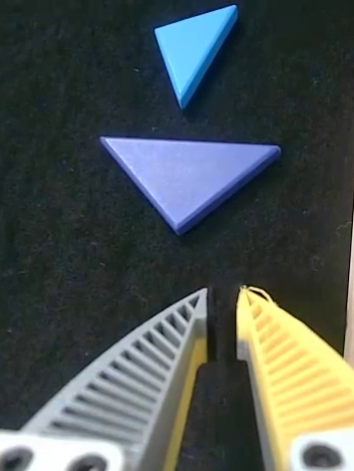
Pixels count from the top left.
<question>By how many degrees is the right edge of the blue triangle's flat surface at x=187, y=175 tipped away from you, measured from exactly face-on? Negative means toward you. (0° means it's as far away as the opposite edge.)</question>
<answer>-10</answer>
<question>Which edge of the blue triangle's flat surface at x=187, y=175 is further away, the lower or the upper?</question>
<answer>The upper edge.</answer>
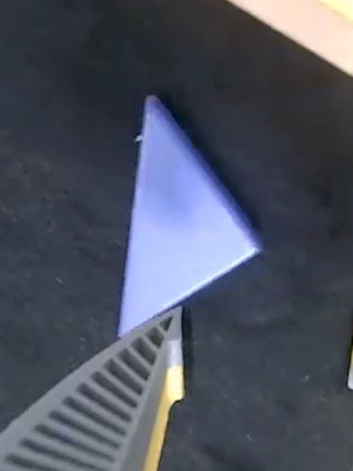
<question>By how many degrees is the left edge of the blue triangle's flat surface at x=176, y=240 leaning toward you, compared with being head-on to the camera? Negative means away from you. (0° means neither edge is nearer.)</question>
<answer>-6</answer>
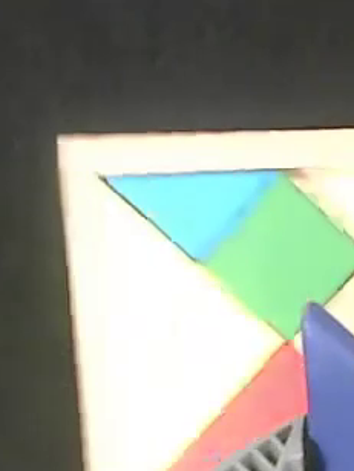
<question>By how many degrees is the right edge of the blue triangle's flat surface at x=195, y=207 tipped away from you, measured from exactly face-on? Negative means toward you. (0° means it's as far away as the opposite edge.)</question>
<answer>-9</answer>
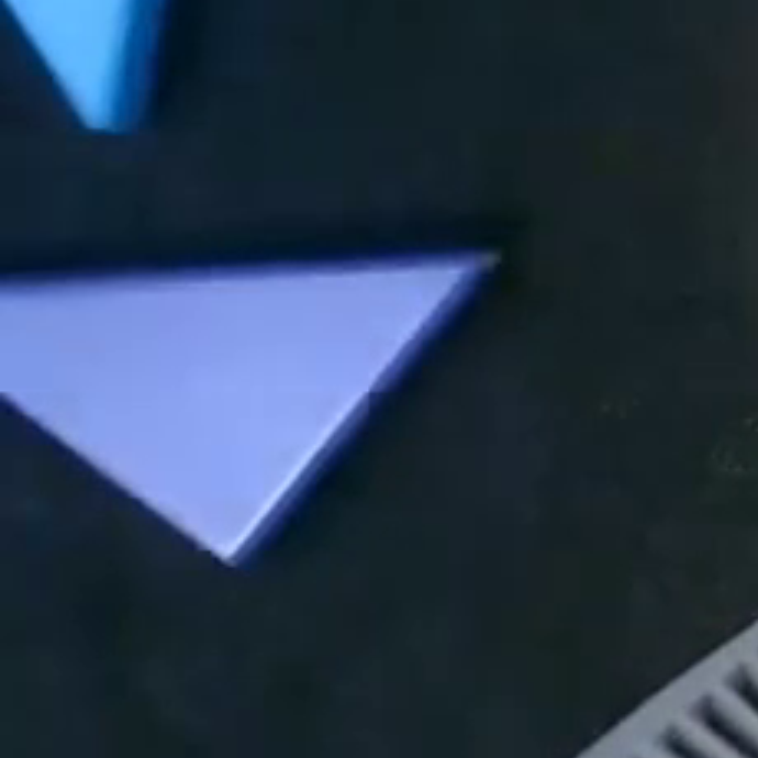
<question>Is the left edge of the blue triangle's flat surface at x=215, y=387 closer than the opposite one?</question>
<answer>Nope.</answer>
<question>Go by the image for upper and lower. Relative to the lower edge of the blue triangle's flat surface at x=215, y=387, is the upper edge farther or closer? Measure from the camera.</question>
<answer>Closer.</answer>
